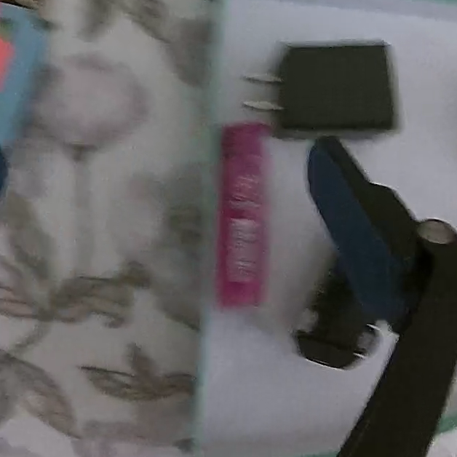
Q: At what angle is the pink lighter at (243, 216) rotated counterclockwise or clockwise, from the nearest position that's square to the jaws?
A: 3 deg CW
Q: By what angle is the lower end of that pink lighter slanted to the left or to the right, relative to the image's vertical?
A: 1 deg left
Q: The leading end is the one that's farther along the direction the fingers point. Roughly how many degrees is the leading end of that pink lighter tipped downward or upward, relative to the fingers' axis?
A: 50 deg up
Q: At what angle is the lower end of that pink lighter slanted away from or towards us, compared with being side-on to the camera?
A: 0 deg
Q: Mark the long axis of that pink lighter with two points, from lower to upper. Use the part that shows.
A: (240, 308) and (243, 123)
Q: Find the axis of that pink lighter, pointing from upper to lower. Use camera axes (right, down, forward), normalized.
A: (0.00, 1.00, 0.03)
